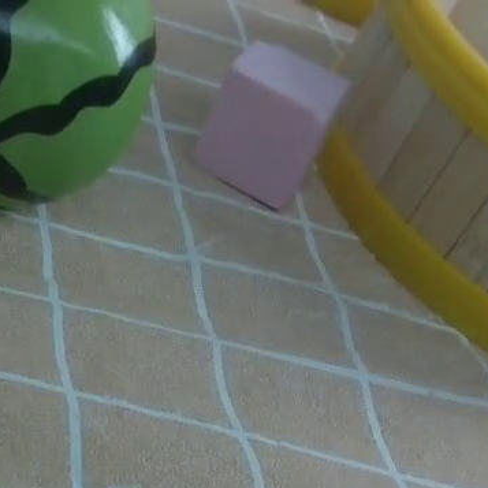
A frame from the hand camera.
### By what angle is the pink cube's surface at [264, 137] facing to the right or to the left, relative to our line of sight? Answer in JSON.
{"direction": "left", "degrees": 14}

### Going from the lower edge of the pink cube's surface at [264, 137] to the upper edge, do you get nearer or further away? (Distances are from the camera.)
nearer

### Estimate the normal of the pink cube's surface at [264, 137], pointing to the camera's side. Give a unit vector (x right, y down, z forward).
x=-0.24, y=0.40, z=-0.88

